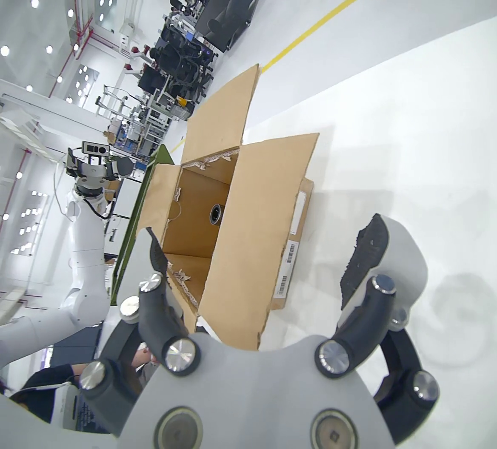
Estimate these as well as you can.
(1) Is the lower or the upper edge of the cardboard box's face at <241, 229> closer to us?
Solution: lower
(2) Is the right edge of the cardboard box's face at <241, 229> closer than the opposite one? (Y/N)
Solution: Y
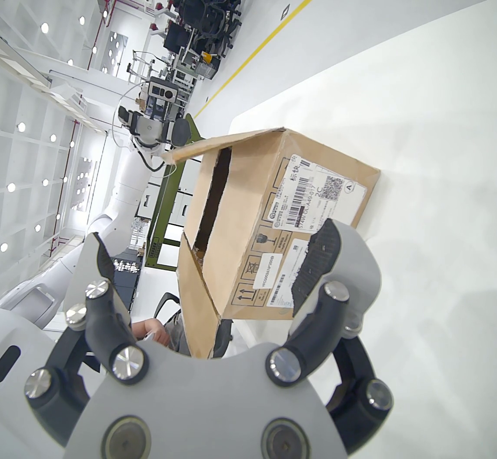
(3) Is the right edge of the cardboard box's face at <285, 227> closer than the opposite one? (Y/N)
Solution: N
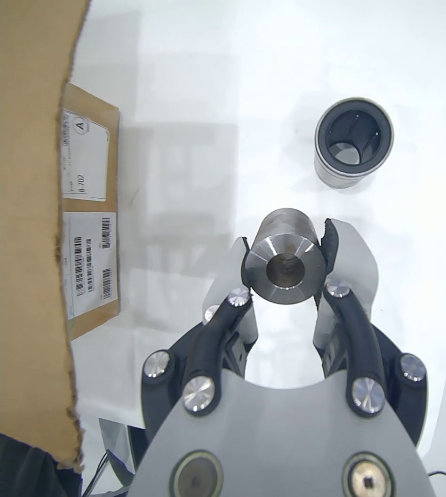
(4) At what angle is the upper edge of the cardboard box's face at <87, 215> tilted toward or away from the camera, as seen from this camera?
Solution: toward by 4 degrees
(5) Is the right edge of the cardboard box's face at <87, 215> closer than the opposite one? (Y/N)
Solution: N
